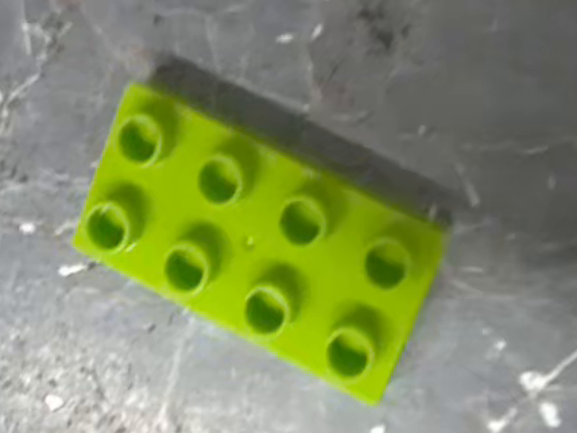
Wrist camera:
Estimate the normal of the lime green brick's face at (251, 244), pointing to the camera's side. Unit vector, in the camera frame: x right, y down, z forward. x=-0.26, y=0.10, z=-0.96
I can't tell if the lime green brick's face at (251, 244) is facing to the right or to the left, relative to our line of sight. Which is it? Left
